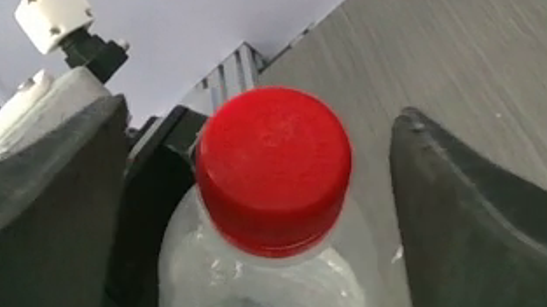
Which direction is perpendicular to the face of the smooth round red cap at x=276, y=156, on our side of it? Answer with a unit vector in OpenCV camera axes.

x=-0.03, y=-0.44, z=-0.90

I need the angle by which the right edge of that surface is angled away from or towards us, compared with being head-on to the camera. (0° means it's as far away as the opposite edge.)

2° towards

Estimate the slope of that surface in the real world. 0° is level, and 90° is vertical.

44°

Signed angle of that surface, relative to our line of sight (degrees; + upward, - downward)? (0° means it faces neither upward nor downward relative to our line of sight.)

26

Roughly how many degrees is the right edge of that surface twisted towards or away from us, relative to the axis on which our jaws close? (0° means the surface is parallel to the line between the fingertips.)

2° towards

